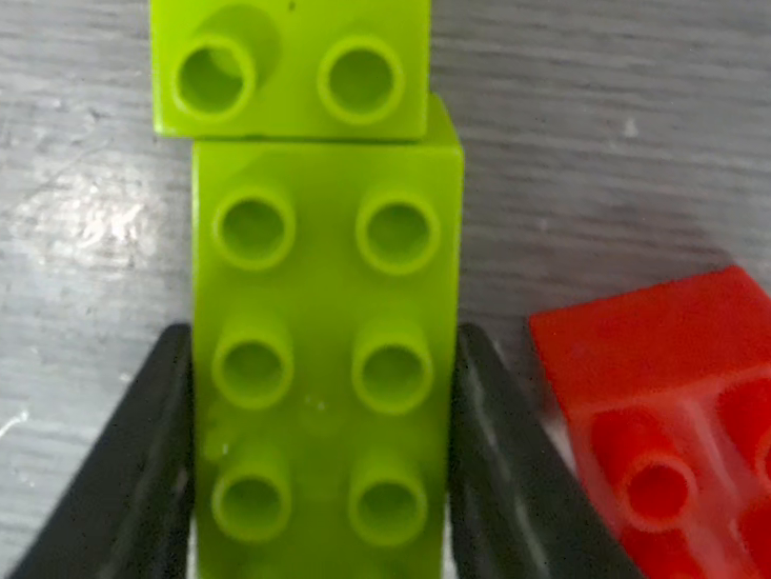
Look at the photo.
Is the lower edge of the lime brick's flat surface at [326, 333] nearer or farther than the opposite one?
Farther

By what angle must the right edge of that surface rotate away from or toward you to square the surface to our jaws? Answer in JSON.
{"turn": "toward", "degrees": 2}

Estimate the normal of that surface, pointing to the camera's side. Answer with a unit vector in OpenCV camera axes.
(0.10, 0.50, -0.86)

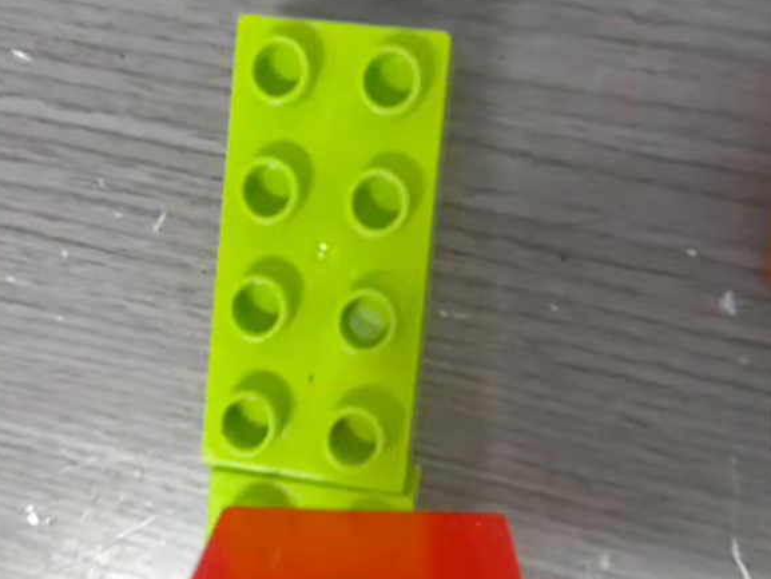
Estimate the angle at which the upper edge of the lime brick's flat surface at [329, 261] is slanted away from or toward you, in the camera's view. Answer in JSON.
{"direction": "toward", "degrees": 1}

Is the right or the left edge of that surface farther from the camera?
The left edge

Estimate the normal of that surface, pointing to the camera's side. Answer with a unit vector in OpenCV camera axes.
(-0.11, 0.04, -0.99)

